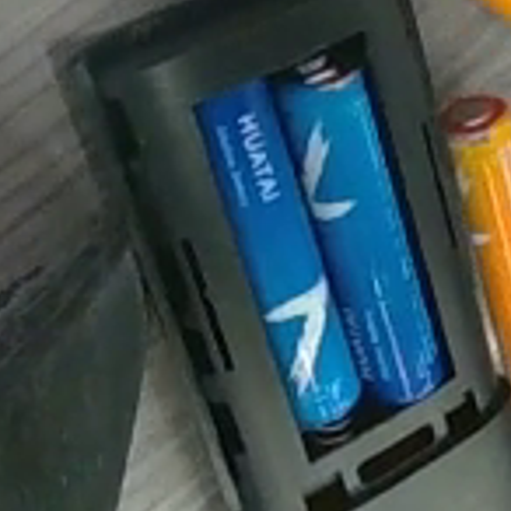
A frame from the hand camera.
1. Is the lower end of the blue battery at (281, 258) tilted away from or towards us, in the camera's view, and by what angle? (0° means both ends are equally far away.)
27° away
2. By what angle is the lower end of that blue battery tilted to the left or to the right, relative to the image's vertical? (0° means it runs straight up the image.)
17° right
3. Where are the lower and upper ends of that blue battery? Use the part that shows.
(335, 430) and (228, 88)
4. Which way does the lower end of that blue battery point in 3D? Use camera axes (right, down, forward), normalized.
x=0.28, y=0.86, z=0.43
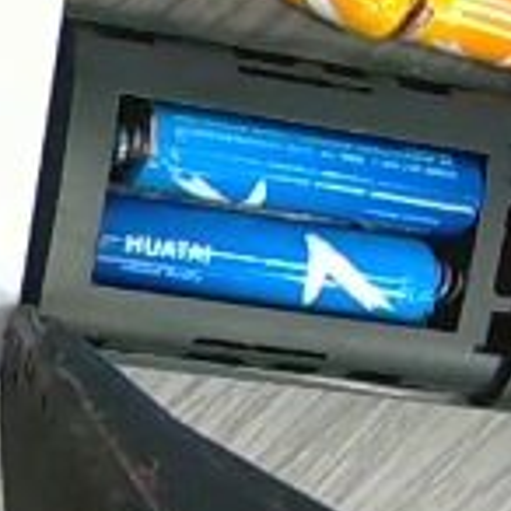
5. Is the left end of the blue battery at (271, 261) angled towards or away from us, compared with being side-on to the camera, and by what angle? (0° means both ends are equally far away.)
29° towards
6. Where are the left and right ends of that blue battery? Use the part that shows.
(98, 238) and (456, 287)
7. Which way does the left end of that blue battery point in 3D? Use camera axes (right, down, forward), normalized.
x=-0.88, y=-0.12, z=-0.46
